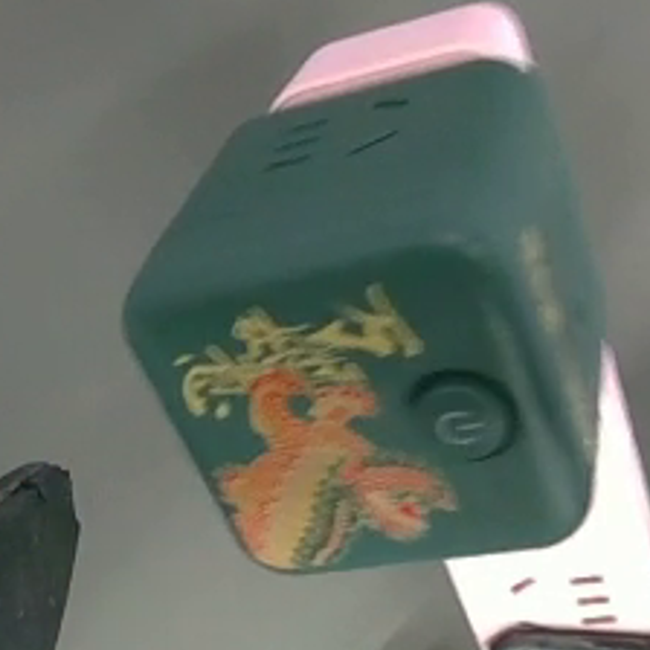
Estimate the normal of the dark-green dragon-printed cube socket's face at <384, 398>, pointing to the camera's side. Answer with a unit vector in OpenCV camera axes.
[-0.23, 0.55, -0.80]

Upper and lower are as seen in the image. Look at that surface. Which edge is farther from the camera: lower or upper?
lower

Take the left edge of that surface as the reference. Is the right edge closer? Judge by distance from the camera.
yes

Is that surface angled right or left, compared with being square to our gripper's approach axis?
left

